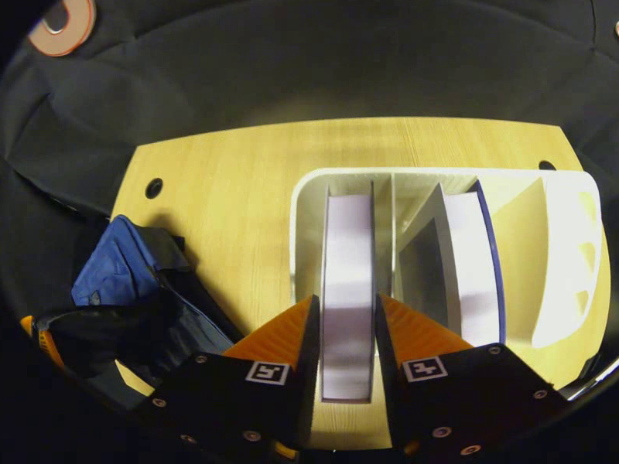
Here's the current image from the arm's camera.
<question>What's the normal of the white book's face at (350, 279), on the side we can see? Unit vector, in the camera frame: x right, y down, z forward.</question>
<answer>[-0.14, -0.31, -0.94]</answer>
